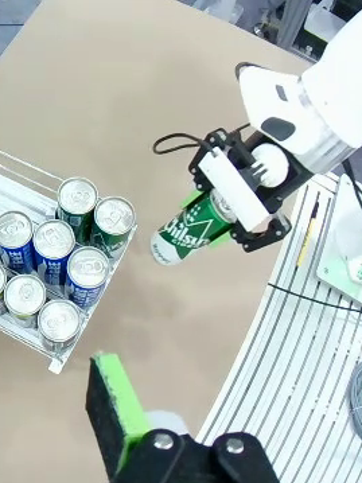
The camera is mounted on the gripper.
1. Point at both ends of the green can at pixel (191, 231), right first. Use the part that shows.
(226, 203) and (154, 257)
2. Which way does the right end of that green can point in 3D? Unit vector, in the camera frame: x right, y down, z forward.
[0.61, -0.43, -0.67]
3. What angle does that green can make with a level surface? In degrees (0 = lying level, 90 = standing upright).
64°
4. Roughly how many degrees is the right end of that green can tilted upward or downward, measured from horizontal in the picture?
Upward by 37°
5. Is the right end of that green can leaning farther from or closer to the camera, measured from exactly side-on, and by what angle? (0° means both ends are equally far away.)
Closer to the camera by 41°
